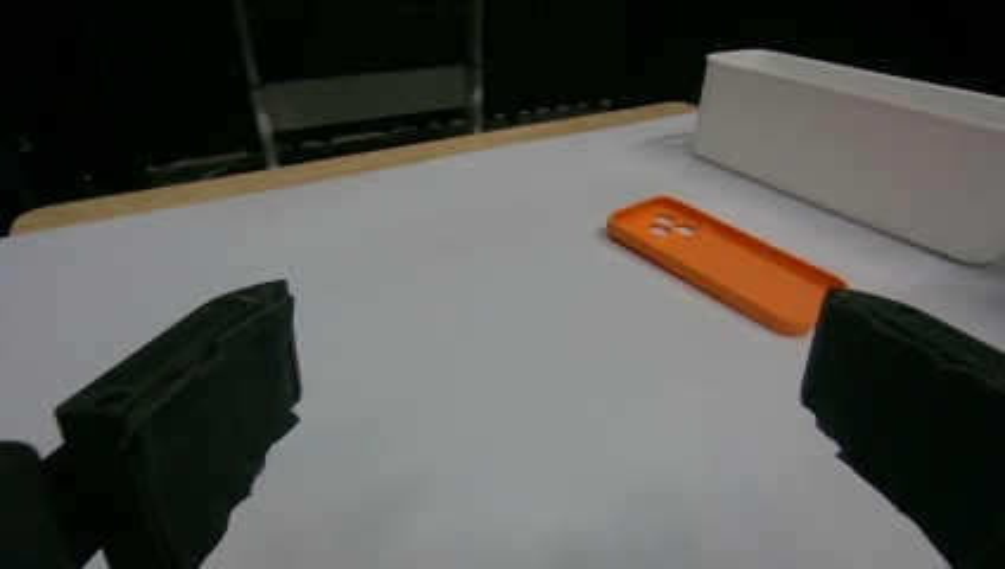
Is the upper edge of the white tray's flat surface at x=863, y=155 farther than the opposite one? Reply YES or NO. NO
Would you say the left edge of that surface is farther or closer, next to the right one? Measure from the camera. farther
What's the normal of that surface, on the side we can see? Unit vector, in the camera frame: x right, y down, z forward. x=-0.83, y=0.34, z=-0.45
